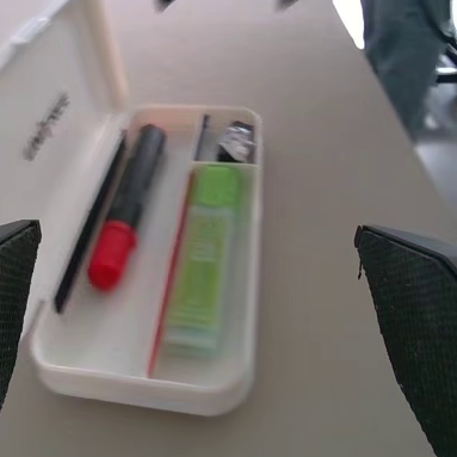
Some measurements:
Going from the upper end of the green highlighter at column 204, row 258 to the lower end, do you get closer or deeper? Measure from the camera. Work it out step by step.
Ends: lower column 186, row 354; upper column 221, row 165
Axis, upper to lower (right, down, forward): [-0.10, 0.69, -0.71]
Result: closer
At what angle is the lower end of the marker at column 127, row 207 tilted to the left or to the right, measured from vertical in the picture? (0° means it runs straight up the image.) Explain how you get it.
Ends: lower column 98, row 288; upper column 156, row 126
Result: to the left by 20 degrees
